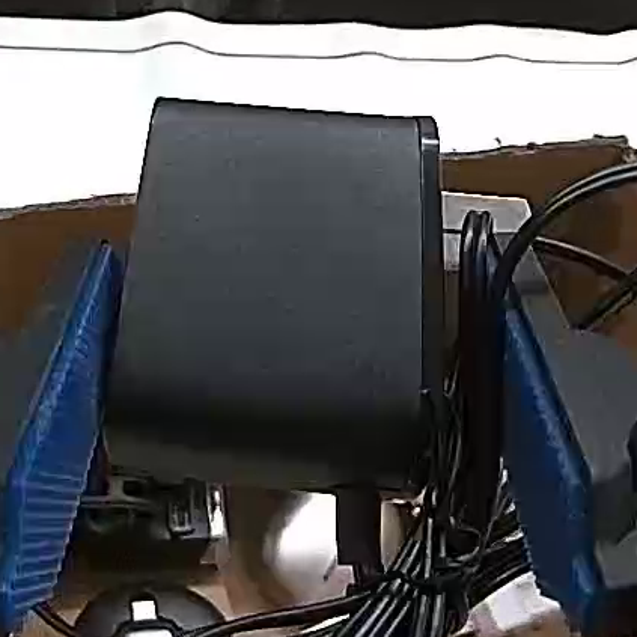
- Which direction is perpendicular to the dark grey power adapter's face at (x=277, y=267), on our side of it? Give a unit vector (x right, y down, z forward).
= [0.02, -0.39, -0.92]
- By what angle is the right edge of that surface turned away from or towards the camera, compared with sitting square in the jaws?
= Towards the camera by 1 deg
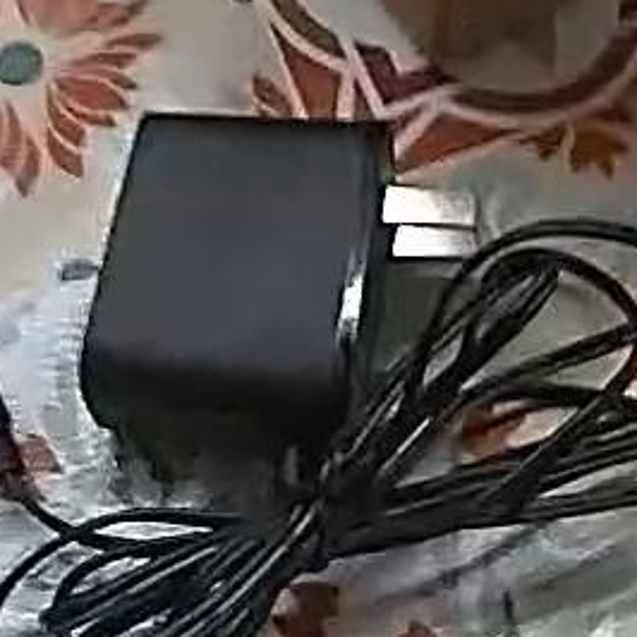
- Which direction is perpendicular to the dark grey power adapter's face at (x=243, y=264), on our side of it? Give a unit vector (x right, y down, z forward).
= [-0.11, -0.44, -0.89]
